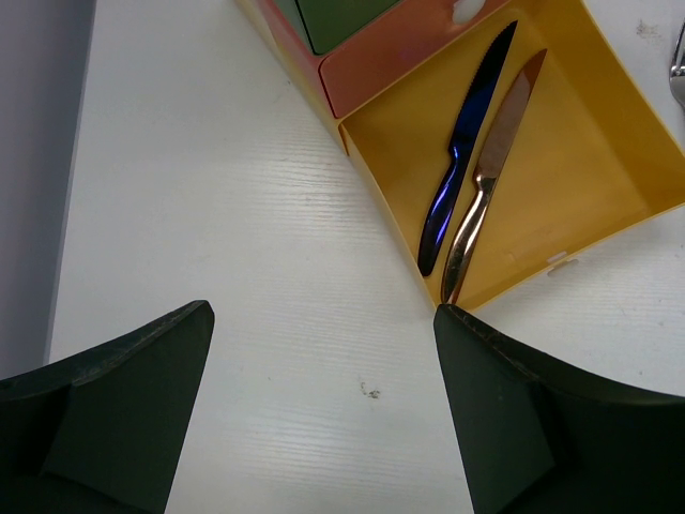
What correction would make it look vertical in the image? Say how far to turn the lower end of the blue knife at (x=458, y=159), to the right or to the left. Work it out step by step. Ends: lower (x=419, y=274); upper (x=504, y=23)
Result: turn it 19° to the right
